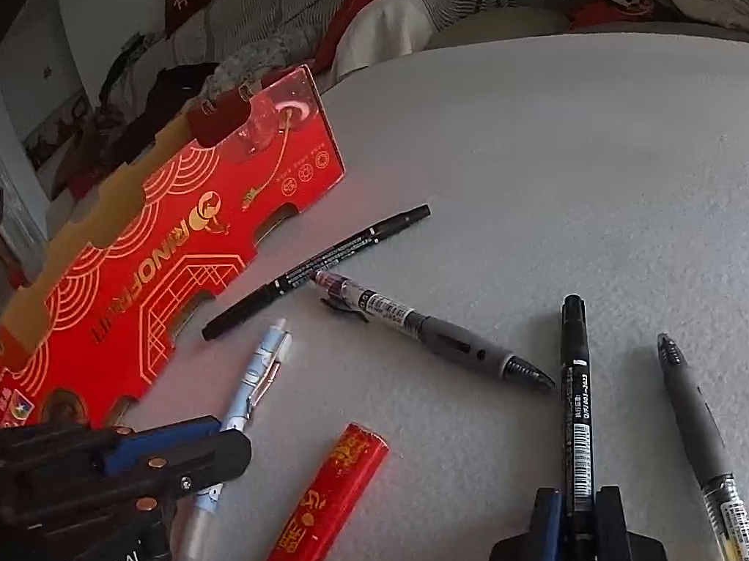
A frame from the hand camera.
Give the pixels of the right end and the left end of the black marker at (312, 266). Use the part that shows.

(429, 207) and (203, 337)

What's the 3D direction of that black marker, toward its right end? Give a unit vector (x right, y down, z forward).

(0.90, -0.44, -0.02)

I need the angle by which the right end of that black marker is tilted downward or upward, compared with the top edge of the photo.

Up by 30°.

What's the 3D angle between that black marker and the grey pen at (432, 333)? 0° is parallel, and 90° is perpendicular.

62°.

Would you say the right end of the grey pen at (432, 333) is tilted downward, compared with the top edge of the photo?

Yep.

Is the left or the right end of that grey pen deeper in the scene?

Left.

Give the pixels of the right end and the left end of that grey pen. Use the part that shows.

(554, 387) and (313, 278)

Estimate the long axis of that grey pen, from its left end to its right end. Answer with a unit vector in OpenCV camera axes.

(0.63, 0.25, -0.73)

